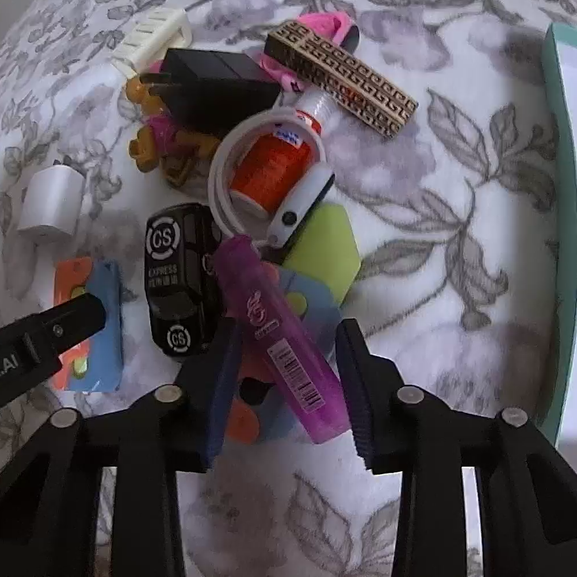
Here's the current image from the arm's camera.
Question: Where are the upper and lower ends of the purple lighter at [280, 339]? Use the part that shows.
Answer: [222, 242] and [340, 433]

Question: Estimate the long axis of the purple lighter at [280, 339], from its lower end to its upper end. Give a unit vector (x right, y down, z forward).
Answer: [-0.52, -0.82, 0.23]

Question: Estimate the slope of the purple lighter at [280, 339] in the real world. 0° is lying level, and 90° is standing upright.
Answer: 3°

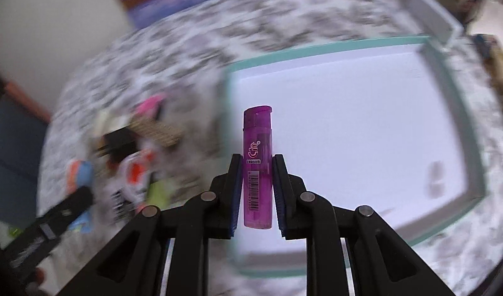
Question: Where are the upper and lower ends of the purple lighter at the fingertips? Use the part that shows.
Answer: [255, 106] and [260, 229]

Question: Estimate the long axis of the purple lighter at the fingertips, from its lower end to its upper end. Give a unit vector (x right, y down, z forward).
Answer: [-0.03, -0.99, 0.11]

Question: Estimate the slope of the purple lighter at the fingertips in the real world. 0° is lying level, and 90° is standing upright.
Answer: 10°

